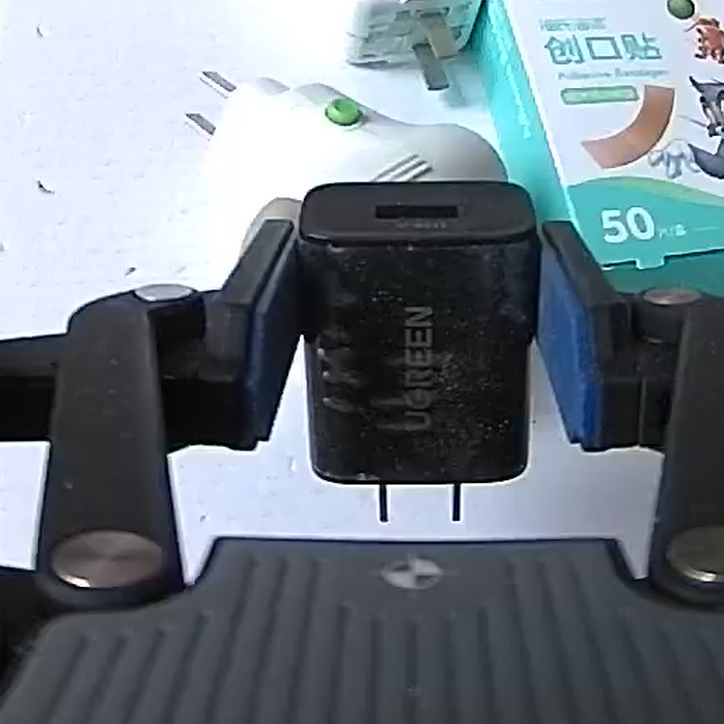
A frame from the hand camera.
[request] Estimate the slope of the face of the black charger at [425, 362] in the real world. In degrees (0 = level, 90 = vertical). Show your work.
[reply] Normal (right, down, forward): [0.00, 0.49, -0.87]
Up: [0.15, -0.40, -0.90]
Result: 53°
